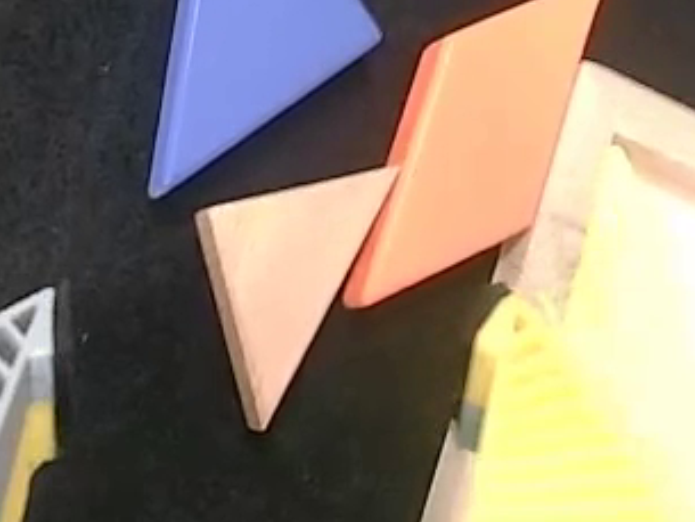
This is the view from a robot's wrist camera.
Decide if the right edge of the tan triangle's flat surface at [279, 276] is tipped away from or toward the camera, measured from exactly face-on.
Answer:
Away
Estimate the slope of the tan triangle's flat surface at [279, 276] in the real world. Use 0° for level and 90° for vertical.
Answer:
2 degrees
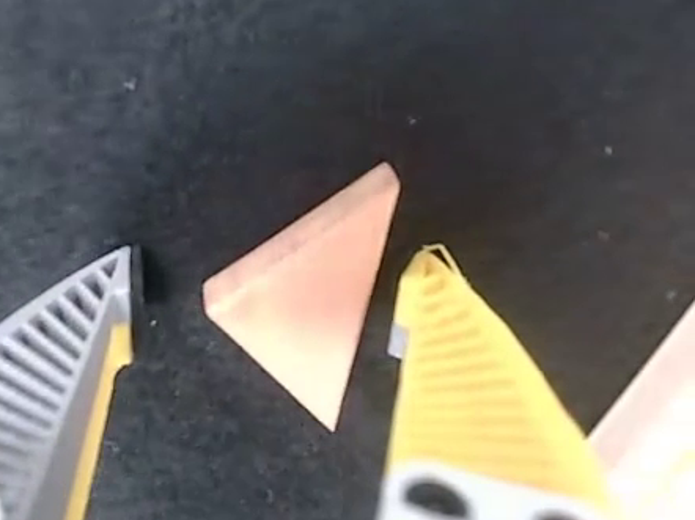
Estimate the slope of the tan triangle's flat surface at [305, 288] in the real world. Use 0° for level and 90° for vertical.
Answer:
2 degrees
